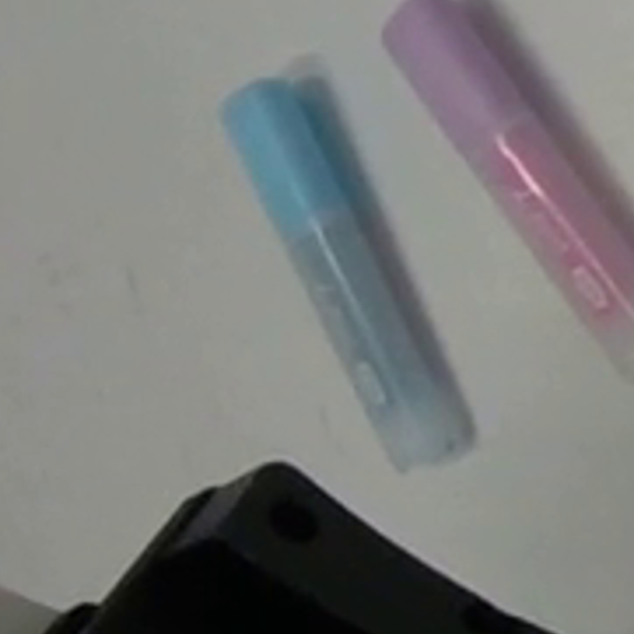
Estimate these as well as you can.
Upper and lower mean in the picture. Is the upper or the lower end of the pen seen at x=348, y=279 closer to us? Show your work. Ends: lower x=435, y=465; upper x=256, y=82
Axis, upper to lower (right, down, forward): (0.39, 0.91, -0.13)
Result: the lower end
